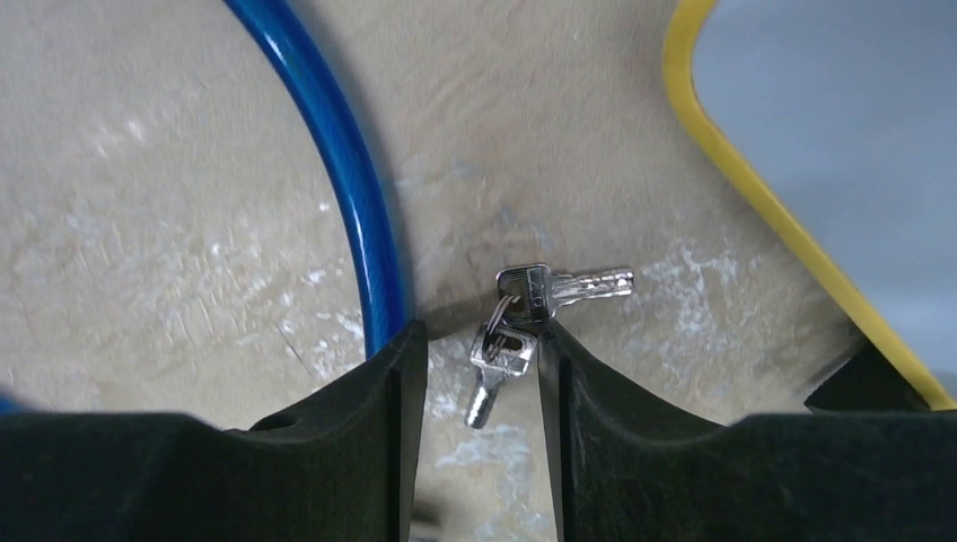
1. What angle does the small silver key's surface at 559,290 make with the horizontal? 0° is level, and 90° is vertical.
3°.
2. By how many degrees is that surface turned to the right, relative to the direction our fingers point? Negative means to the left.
3
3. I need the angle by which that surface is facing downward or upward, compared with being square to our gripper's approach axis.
Up by 33°.
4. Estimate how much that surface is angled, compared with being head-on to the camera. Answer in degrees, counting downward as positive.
20
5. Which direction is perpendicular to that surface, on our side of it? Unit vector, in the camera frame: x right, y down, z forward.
(0.02, 0.30, -0.95)
